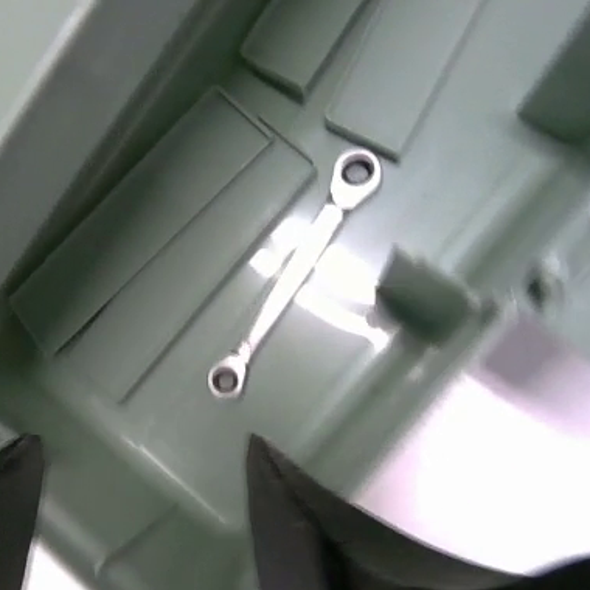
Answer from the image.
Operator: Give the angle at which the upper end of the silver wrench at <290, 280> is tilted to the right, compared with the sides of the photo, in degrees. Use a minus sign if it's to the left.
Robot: 32
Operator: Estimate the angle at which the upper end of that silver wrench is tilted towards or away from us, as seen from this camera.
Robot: Away by 5°
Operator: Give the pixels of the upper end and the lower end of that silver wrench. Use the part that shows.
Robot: <371, 152> and <217, 396>
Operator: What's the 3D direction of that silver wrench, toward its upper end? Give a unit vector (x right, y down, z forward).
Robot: (0.53, -0.85, 0.06)
